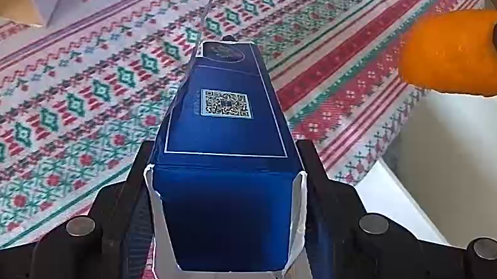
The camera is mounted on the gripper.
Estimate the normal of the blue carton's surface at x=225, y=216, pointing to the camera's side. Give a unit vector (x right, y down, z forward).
[0.11, 0.36, -0.93]

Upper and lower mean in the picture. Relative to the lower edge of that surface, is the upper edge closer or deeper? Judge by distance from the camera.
closer

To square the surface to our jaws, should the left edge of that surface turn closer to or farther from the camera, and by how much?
turn it 3 degrees farther from the camera

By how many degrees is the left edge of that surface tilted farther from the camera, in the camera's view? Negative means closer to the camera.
-4

